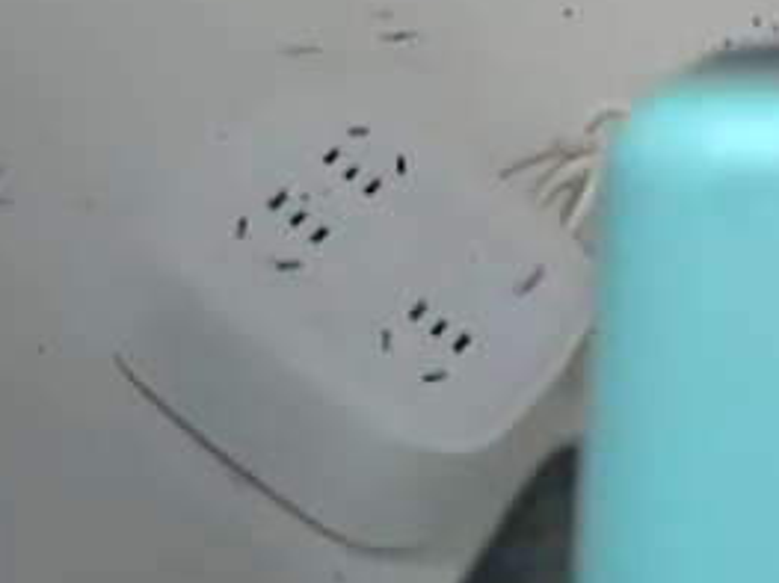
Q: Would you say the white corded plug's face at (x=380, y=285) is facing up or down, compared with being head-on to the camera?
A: Up.
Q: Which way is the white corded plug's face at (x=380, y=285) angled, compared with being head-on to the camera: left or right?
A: Right.
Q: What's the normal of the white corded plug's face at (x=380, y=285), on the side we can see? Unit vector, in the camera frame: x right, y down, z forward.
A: (0.42, -0.70, -0.58)
